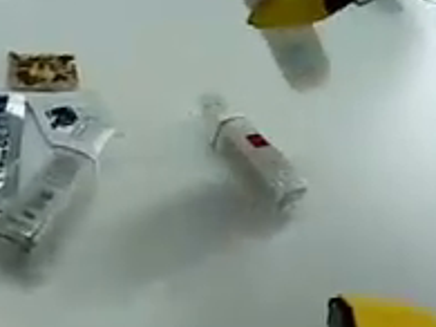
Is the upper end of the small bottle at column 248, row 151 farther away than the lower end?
Yes
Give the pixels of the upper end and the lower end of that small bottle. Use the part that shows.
column 199, row 100 and column 295, row 203
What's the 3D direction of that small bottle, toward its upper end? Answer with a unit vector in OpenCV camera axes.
x=-0.56, y=-0.64, z=0.53
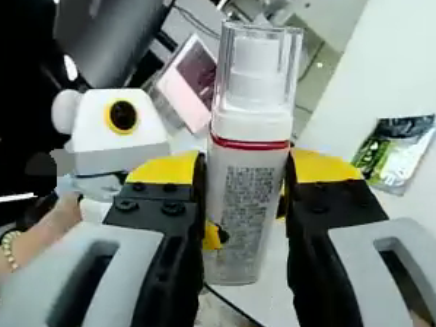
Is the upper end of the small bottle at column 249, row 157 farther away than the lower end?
No
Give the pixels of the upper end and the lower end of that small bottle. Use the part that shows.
column 259, row 25 and column 237, row 286
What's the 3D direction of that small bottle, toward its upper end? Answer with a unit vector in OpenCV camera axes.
x=0.04, y=-0.86, z=-0.50
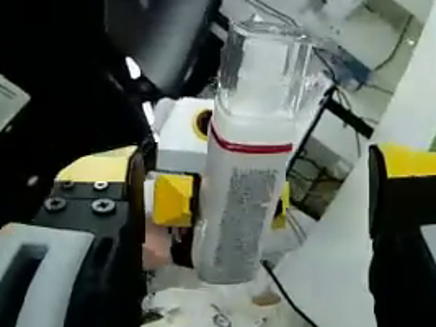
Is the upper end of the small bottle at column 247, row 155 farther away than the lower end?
No
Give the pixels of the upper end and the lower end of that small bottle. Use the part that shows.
column 273, row 23 and column 218, row 284
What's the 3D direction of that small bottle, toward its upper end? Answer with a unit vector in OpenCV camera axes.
x=0.14, y=-0.82, z=-0.56
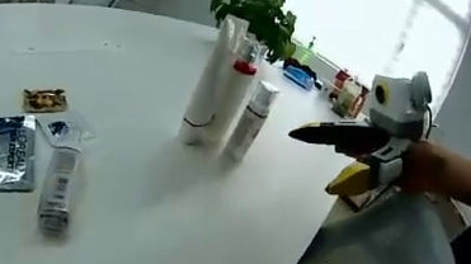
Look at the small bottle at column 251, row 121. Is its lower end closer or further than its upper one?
Further
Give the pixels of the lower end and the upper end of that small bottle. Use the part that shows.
column 230, row 159 and column 270, row 83
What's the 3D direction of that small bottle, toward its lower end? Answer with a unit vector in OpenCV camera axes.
x=-0.44, y=0.80, z=0.41
